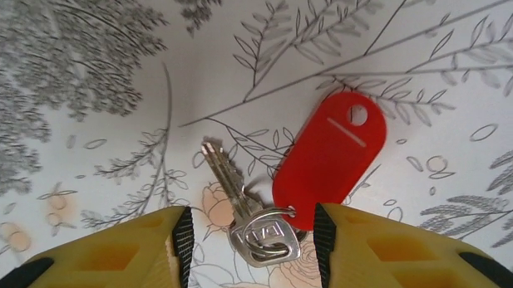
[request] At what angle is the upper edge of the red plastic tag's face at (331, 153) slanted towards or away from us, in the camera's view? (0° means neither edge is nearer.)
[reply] towards by 20 degrees
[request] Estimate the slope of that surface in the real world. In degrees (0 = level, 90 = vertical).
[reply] 9 degrees
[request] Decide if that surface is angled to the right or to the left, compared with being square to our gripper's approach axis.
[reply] left
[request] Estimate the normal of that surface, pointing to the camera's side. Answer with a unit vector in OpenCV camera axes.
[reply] [-0.22, 0.31, -0.93]
